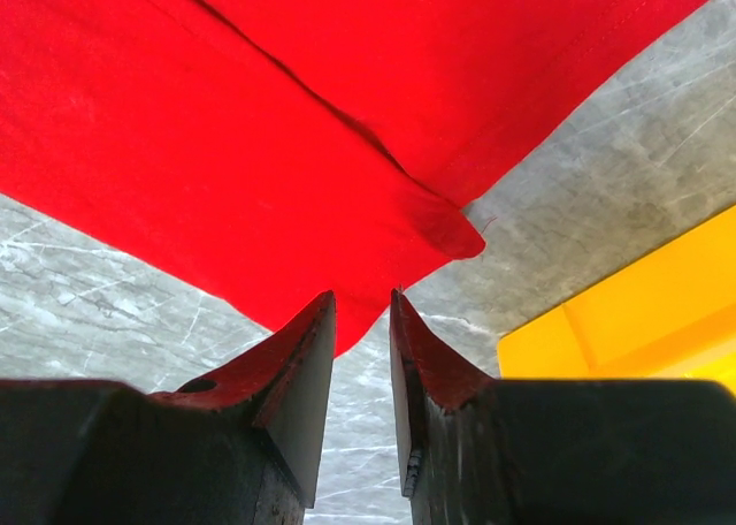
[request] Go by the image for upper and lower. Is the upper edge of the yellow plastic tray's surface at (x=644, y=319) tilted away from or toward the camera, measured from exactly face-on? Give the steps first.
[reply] Normal (right, down, forward): [-0.71, -0.66, -0.26]
Result: away
